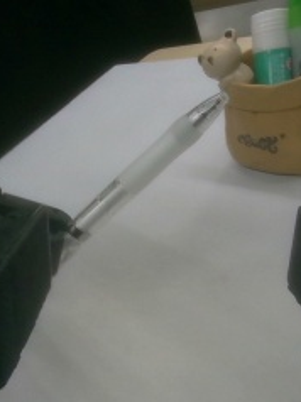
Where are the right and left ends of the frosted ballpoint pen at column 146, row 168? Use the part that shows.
column 226, row 96 and column 68, row 237
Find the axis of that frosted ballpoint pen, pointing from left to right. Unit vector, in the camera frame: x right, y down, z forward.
[0.71, -0.61, -0.36]
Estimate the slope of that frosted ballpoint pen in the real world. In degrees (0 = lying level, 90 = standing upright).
22°
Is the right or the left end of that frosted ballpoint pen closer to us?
right
